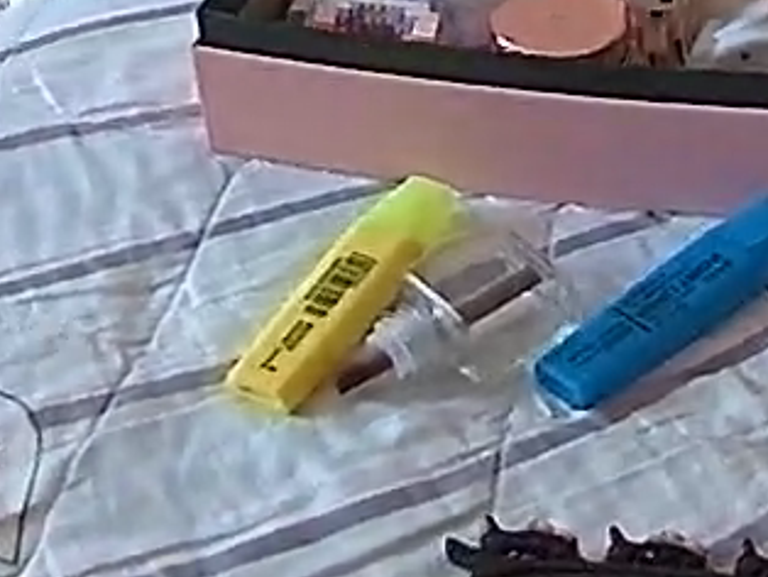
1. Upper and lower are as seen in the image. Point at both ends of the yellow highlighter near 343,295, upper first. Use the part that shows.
440,182 and 244,404
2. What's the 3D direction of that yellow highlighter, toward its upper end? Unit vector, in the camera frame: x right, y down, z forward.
[0.52, -0.65, 0.55]
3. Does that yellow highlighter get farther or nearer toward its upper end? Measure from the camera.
Farther.
